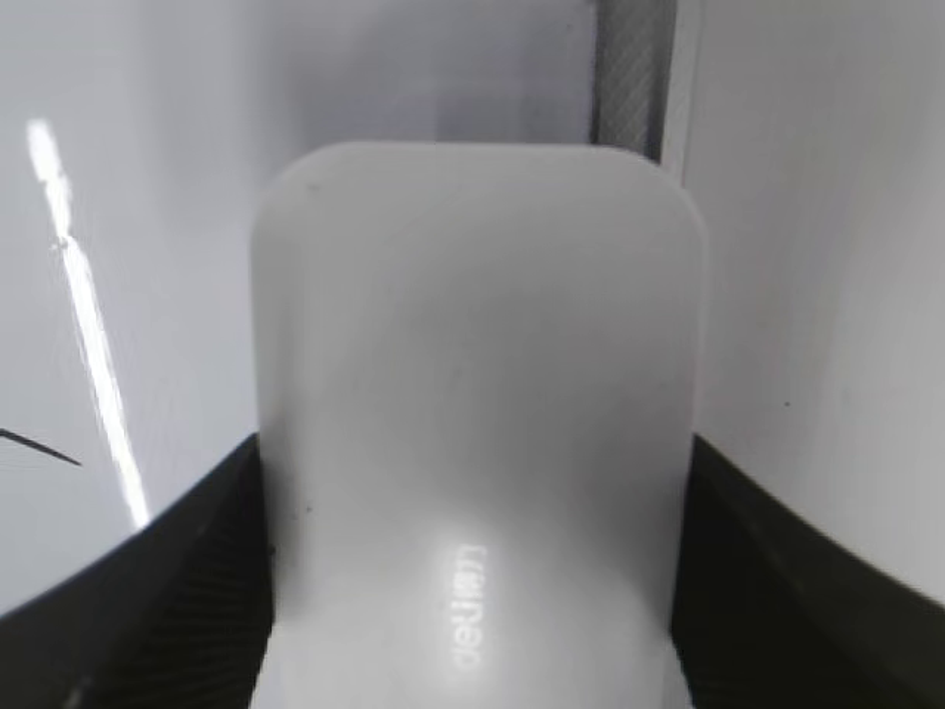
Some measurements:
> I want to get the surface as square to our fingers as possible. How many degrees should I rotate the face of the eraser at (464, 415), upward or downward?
Turn it down by 12°
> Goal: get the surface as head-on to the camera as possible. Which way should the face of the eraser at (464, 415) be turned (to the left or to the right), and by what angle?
Turn it right by 1°
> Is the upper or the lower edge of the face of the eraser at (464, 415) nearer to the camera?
Upper
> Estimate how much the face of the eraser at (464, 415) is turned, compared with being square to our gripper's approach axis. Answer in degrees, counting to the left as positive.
2
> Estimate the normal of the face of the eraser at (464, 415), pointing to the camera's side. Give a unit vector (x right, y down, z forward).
(-0.01, 0.25, -0.97)
